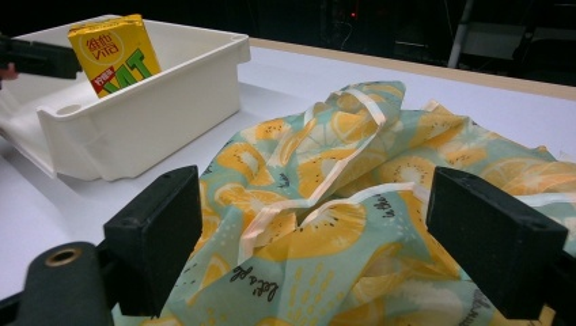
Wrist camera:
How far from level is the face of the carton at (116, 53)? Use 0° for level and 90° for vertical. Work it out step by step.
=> Normal (right, down, forward): [0.47, 0.51, -0.72]
Up: [-0.07, -0.77, -0.63]
Result: 88 deg
